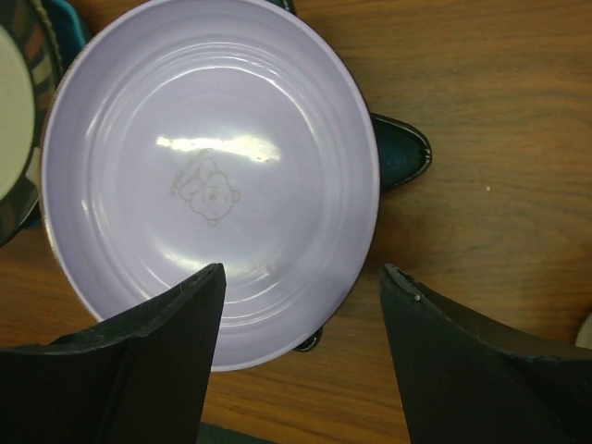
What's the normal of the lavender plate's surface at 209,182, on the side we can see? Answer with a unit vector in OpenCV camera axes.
(-0.23, 0.07, -0.97)

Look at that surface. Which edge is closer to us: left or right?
right

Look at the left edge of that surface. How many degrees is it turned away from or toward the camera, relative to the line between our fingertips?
away by 12°

